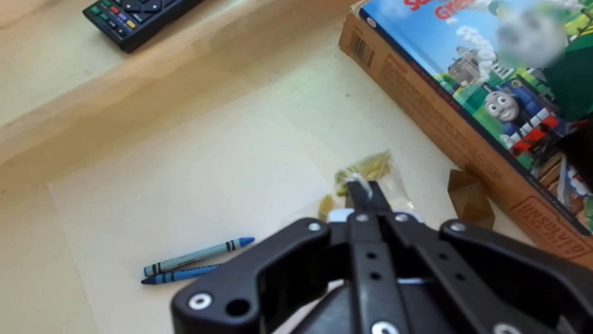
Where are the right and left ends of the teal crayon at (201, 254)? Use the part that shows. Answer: (254, 238) and (143, 272)
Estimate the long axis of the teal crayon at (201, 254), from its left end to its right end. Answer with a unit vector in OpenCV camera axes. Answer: (0.95, -0.27, 0.14)
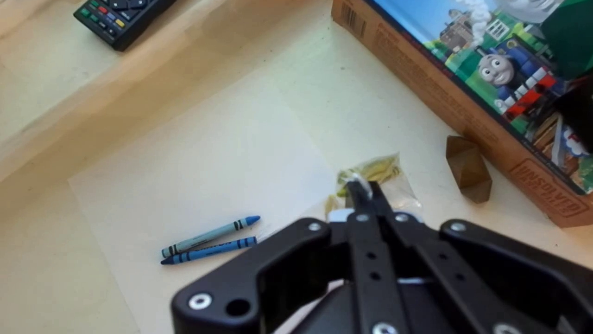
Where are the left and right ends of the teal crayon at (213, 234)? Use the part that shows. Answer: (161, 254) and (260, 216)
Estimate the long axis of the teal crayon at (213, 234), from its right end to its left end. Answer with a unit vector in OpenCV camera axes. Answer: (-0.94, 0.35, -0.04)
